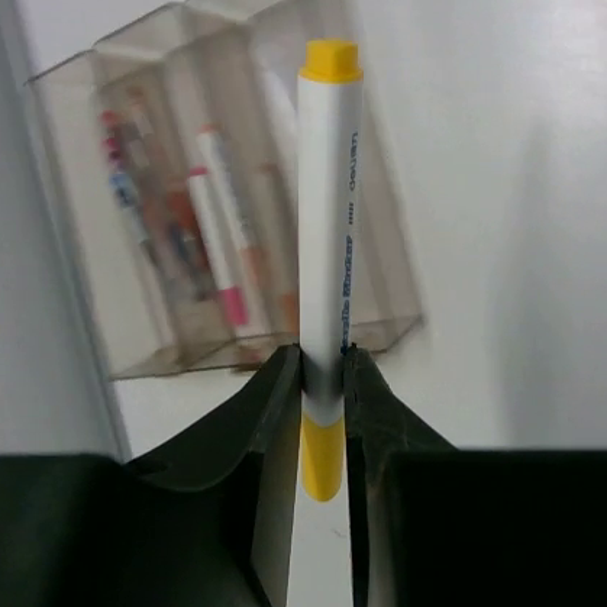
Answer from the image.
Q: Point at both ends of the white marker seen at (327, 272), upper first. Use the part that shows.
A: (330, 39) and (324, 500)
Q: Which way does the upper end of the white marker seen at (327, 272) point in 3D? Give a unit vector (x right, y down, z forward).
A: (-0.01, -0.84, -0.54)
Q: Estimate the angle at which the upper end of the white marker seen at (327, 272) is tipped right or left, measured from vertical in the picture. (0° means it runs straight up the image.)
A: 1 deg right
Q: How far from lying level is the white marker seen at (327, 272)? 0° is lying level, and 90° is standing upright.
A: 13 deg
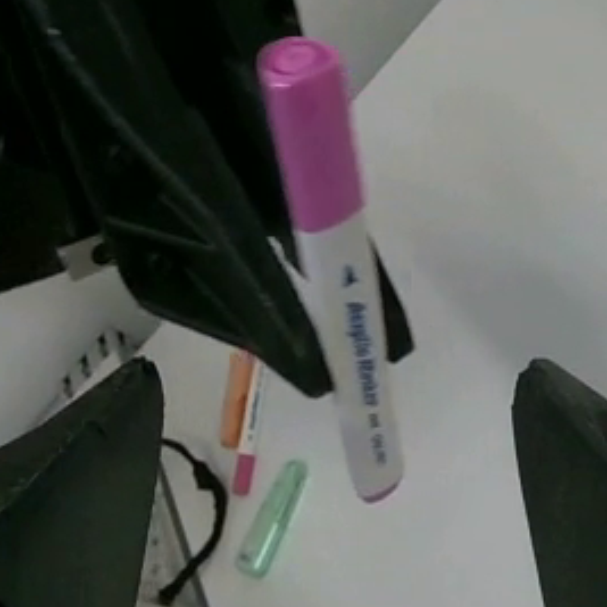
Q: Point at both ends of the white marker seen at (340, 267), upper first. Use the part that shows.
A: (298, 37) and (383, 499)
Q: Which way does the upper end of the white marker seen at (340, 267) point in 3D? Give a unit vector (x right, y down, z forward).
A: (-0.16, -0.68, -0.72)
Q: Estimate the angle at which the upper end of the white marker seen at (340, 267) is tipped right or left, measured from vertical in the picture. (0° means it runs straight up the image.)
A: 10 deg left
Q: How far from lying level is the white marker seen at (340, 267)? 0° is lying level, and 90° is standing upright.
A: 55 deg
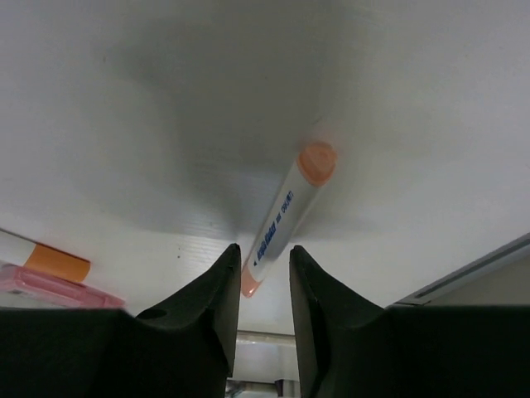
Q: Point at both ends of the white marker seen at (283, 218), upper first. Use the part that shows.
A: (326, 143) and (240, 293)
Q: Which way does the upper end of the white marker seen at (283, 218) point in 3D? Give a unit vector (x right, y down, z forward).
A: (0.24, -0.55, -0.80)
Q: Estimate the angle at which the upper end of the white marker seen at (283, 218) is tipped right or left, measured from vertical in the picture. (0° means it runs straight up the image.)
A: 30 deg right
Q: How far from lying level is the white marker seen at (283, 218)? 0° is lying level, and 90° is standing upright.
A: 0 deg
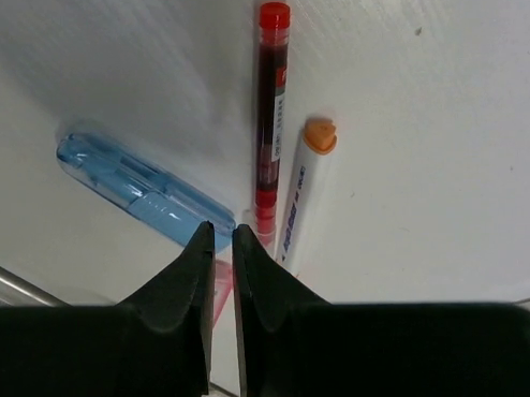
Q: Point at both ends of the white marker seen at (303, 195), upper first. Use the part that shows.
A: (321, 119) and (284, 272)
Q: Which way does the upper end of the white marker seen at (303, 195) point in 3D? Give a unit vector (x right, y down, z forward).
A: (0.09, -0.62, -0.78)
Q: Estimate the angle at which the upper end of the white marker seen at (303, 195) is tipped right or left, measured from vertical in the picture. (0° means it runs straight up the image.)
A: 14 deg right
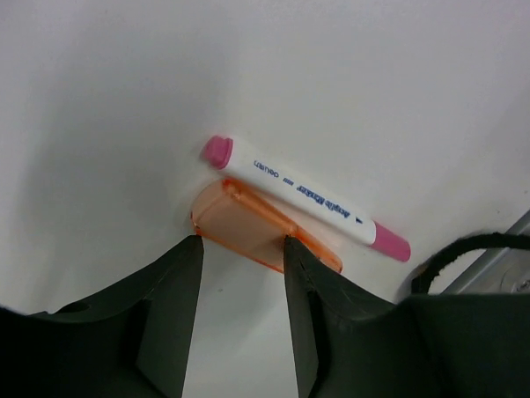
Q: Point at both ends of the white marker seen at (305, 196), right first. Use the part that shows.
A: (411, 255) and (207, 141)
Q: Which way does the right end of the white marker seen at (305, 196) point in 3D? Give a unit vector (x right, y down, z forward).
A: (0.78, 0.40, 0.47)
